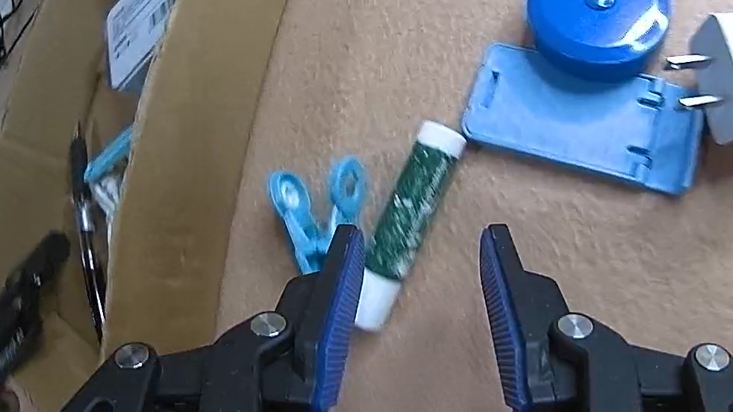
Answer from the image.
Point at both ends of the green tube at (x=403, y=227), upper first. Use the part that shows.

(x=443, y=125) and (x=363, y=329)

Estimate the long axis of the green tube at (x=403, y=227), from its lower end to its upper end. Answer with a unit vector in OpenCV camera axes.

[0.36, -0.93, -0.11]

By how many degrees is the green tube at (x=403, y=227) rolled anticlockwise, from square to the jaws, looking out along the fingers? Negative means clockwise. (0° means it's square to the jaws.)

-22

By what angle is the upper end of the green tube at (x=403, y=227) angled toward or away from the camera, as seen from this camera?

toward by 7 degrees

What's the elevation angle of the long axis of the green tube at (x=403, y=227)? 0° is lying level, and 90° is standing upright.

3 degrees

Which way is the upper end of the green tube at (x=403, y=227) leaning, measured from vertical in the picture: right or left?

right

